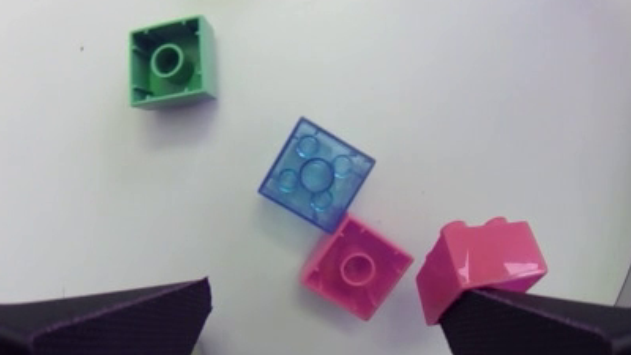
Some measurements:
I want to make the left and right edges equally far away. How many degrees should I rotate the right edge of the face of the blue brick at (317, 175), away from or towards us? Turn it towards us by 4°.
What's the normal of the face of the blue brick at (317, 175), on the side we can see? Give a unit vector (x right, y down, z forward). [0.07, 0.02, -1.00]
